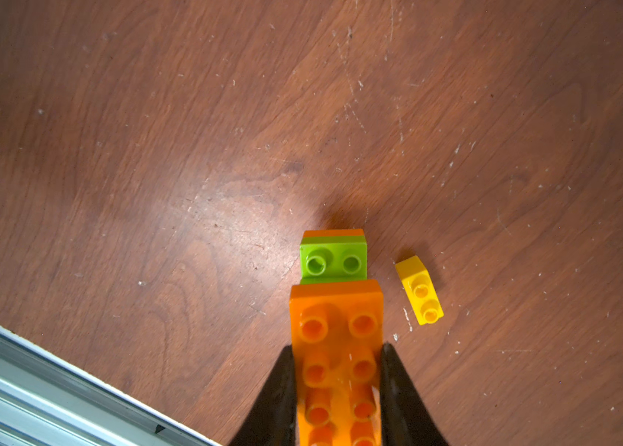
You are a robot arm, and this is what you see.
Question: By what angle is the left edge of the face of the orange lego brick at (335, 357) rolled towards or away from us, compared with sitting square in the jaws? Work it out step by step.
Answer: Normal (right, down, forward): [-0.06, 0.17, -0.98]
Line between the fingertips: [0.99, 0.01, -0.12]
Result: towards by 4 deg

